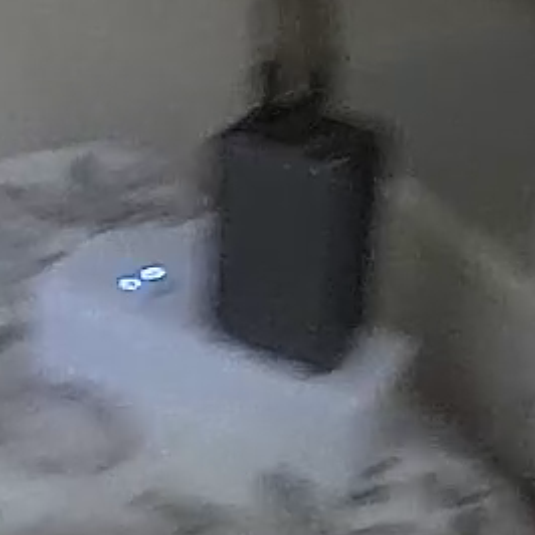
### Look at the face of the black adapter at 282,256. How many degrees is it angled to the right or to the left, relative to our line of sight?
21° left

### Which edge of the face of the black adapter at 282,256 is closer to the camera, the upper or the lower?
upper

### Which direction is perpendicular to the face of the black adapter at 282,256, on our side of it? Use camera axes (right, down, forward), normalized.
x=-0.34, y=0.43, z=-0.83

